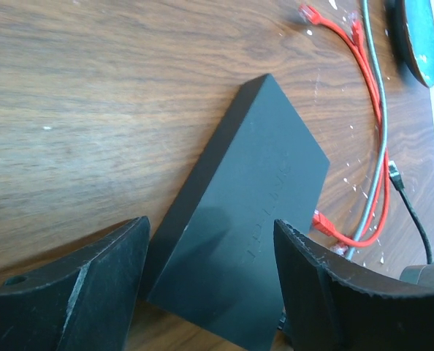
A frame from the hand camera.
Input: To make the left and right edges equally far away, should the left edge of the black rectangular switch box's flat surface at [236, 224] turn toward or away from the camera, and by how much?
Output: turn it away from the camera by 42°
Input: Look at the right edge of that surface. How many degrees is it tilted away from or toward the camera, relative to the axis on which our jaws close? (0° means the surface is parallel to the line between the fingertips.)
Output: away by 39°
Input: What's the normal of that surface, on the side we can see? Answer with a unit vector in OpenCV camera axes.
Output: x=0.62, y=-0.07, z=-0.78
